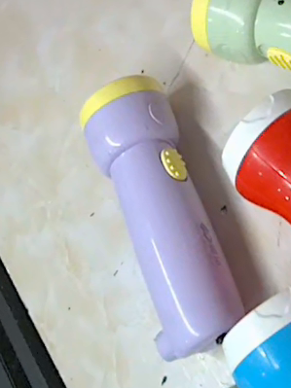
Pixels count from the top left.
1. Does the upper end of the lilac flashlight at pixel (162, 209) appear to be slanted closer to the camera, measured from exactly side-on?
No
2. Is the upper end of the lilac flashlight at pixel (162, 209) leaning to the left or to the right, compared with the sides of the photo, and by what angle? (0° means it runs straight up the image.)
20° to the left
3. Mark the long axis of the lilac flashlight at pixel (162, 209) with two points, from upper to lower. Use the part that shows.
(114, 80) and (213, 346)
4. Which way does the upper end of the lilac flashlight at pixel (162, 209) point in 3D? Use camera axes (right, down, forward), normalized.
x=-0.36, y=-0.88, z=0.33
